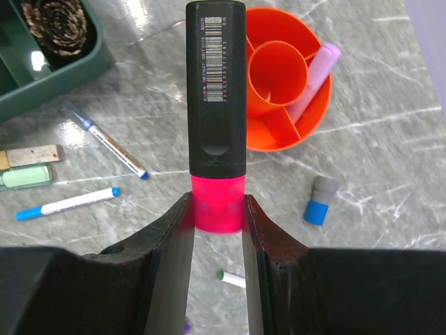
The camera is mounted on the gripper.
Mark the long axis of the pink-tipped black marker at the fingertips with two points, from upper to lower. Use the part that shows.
(x=216, y=0) and (x=218, y=233)

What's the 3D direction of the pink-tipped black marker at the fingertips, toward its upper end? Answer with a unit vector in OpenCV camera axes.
x=0.00, y=-0.95, z=-0.30

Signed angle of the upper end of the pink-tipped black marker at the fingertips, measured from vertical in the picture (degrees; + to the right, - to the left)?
0

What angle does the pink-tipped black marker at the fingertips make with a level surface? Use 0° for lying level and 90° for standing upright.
13°

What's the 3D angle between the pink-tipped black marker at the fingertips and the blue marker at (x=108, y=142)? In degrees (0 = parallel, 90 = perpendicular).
47°

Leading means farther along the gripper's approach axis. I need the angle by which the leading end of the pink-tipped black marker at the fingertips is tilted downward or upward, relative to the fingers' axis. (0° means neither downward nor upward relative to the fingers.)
57° upward

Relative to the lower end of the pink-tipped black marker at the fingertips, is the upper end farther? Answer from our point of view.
No

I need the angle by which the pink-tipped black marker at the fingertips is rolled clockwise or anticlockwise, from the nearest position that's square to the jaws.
1° clockwise

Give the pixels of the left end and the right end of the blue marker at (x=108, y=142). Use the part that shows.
(x=63, y=103) and (x=148, y=177)

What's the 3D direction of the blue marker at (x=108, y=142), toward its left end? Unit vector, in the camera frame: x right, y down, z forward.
x=-0.73, y=-0.67, z=-0.13

